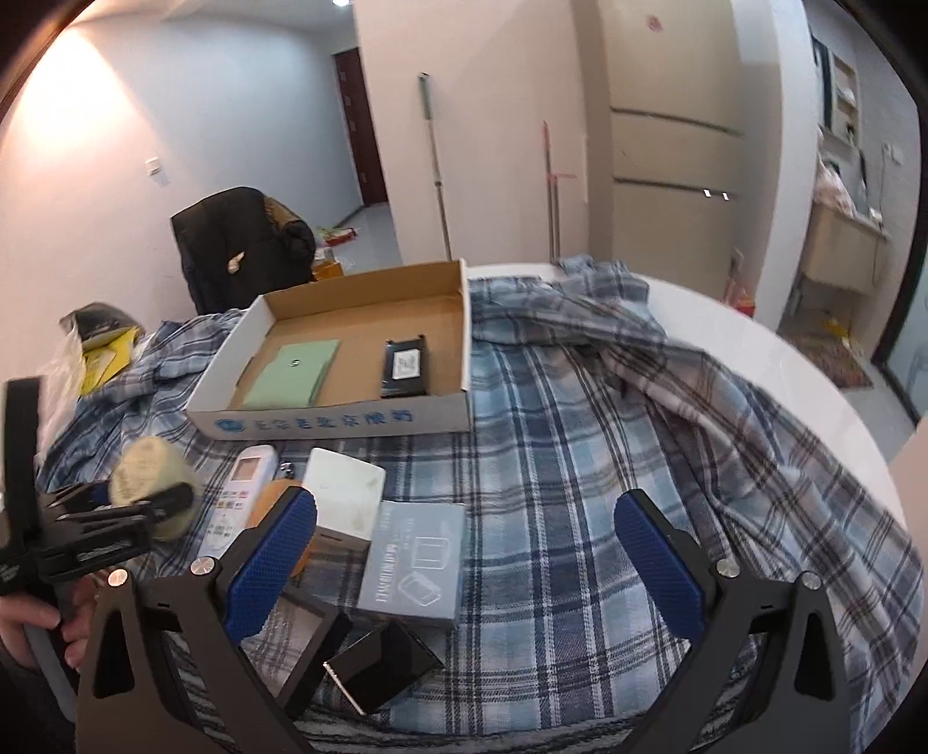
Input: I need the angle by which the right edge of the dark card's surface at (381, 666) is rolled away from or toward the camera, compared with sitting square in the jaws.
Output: Toward by 4°
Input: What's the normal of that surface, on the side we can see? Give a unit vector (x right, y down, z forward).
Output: (-0.06, -0.76, -0.65)
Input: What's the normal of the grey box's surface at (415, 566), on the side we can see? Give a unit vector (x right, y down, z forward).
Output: (-0.10, -0.77, -0.63)
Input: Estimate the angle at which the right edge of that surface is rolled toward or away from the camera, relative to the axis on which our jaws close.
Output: Toward by 6°
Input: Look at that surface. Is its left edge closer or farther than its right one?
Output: Farther
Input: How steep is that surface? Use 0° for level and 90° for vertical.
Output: 2°
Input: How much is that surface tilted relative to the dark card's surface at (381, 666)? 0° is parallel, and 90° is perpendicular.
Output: 2°
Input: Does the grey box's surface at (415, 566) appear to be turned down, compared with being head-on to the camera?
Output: Nope
